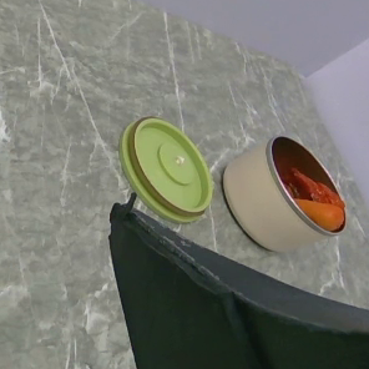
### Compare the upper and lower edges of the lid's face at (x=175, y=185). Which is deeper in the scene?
The upper edge.

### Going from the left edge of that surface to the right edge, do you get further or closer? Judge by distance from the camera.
Further.

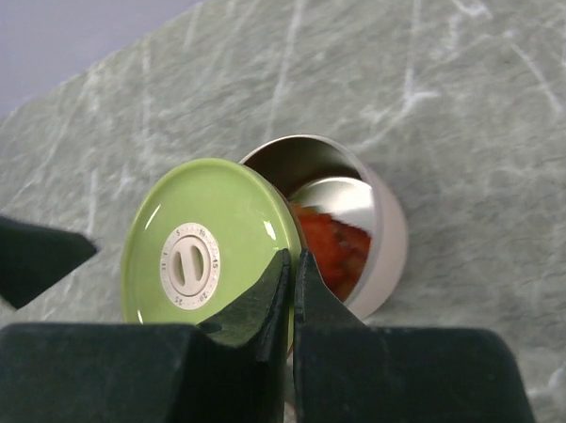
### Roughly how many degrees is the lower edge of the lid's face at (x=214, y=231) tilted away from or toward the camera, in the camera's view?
Toward the camera by 2°.

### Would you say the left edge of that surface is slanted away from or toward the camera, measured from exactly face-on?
Away from the camera.

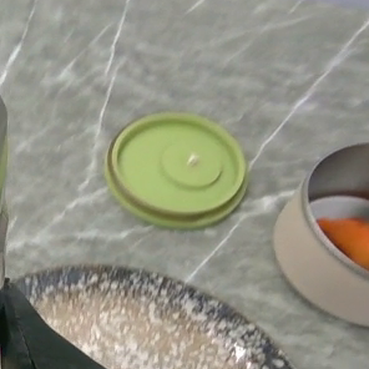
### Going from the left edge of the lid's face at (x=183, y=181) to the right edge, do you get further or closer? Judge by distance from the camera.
Further.

